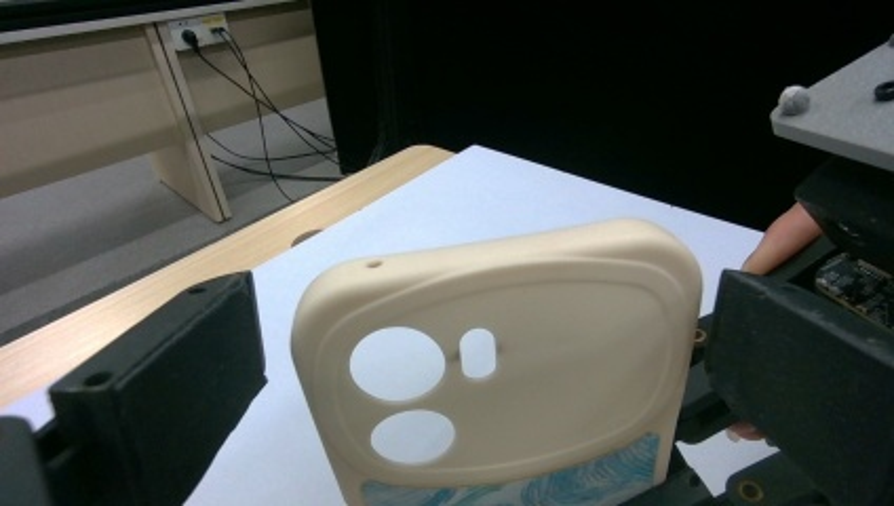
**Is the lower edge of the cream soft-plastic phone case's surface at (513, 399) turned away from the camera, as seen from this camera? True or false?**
true

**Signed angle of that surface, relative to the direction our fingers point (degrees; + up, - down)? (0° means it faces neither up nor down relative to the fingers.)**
-9

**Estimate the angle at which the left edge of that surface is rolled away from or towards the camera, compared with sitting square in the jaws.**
10° towards the camera

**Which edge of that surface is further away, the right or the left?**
the right edge

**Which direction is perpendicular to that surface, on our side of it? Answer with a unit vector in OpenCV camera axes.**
[0.17, 0.44, -0.88]

